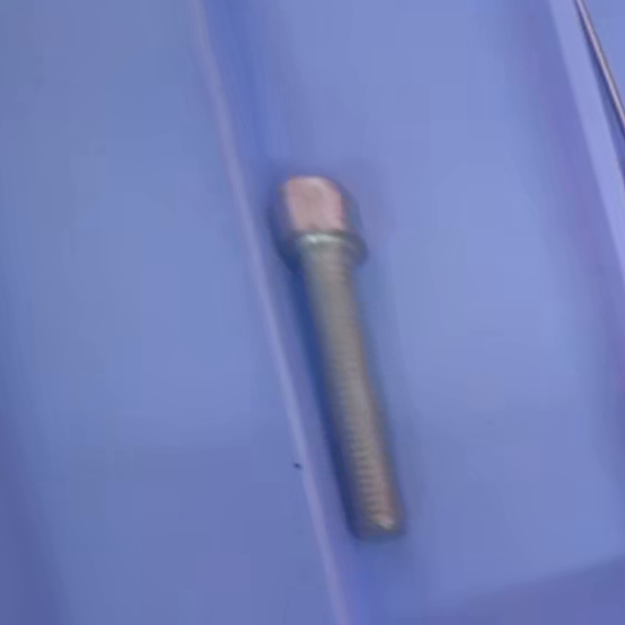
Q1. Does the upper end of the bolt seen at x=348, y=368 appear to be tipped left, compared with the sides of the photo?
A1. Yes.

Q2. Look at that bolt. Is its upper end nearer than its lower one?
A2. No.

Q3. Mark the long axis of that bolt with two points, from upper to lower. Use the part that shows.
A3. x=308, y=176 and x=382, y=536

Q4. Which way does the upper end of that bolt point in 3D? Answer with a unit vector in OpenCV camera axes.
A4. [-0.11, -0.90, 0.42]

